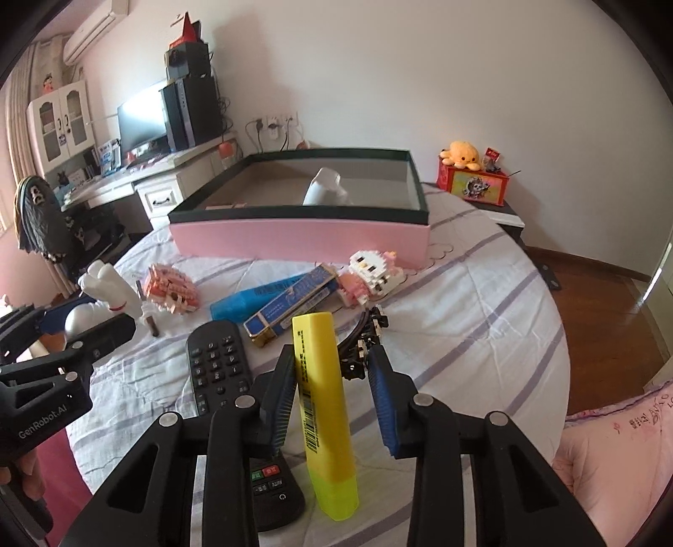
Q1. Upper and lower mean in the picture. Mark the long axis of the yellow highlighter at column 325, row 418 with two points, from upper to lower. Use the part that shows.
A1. column 310, row 313 and column 342, row 520

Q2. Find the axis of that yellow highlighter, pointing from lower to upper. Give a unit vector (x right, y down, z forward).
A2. (-0.15, -0.95, 0.28)

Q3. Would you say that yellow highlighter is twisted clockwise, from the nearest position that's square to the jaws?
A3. No.

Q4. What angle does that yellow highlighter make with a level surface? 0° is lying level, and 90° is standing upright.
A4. 34 degrees.

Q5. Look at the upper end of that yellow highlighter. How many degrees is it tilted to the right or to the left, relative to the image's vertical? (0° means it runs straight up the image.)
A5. To the left by 9 degrees.

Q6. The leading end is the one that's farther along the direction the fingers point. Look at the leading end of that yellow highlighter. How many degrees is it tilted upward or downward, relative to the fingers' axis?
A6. Upward by 62 degrees.

